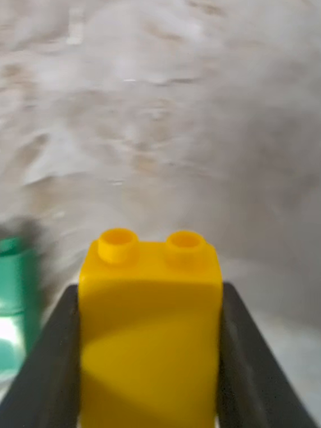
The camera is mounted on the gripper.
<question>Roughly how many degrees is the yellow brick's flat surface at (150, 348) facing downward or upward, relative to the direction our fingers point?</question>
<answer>upward by 25 deg</answer>
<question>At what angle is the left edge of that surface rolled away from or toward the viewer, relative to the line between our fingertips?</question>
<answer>0 deg</answer>
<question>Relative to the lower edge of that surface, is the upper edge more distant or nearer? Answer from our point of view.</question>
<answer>nearer</answer>
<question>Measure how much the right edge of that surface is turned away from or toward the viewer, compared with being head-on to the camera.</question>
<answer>0 deg</answer>
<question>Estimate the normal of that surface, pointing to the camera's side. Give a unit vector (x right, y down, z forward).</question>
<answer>(0.03, 0.32, -0.95)</answer>
